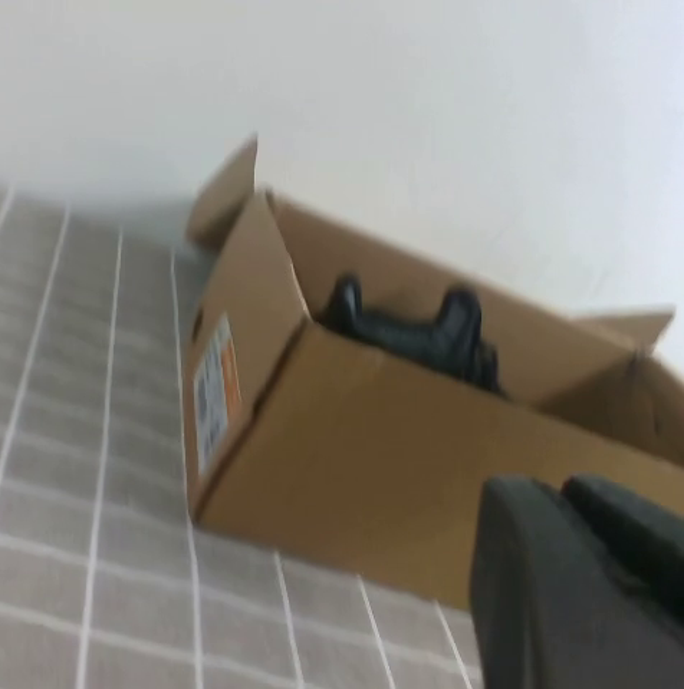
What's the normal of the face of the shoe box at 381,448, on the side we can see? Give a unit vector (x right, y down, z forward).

(0.15, 0.49, -0.86)

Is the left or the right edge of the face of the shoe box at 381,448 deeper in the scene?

Right

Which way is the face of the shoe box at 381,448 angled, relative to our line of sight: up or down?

Down

